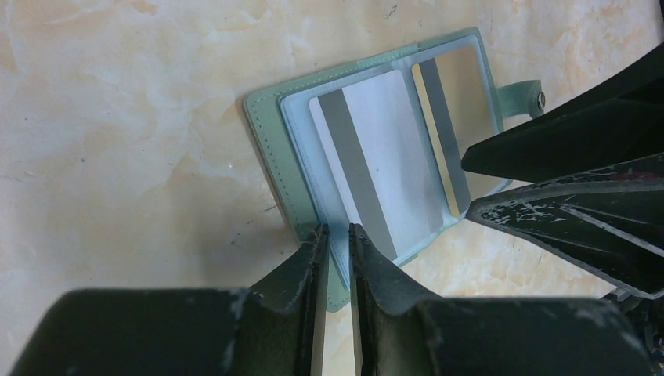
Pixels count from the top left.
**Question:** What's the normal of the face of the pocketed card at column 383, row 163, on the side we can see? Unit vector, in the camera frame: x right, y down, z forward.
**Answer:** [0.49, 0.01, -0.87]

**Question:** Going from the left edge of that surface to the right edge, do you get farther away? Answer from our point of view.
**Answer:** Yes.

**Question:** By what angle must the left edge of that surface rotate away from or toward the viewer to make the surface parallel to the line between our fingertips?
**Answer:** Turn it 30 degrees away from the viewer.

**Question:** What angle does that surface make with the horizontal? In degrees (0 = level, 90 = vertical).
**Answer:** 2 degrees.

